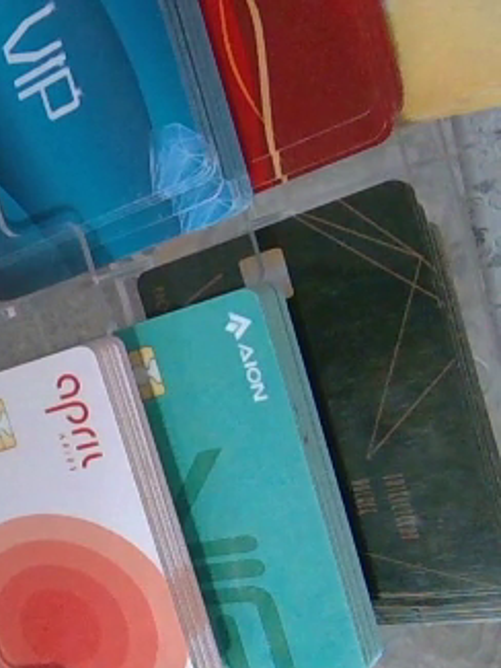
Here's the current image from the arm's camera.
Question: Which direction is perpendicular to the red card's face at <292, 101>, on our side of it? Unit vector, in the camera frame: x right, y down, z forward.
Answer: x=0.28, y=0.06, z=-0.96

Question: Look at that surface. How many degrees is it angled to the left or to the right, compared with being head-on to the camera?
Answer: 18 deg right.

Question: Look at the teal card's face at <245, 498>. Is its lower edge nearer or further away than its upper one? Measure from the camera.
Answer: Further away.

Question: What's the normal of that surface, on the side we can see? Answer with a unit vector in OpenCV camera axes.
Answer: x=0.03, y=0.15, z=-0.99

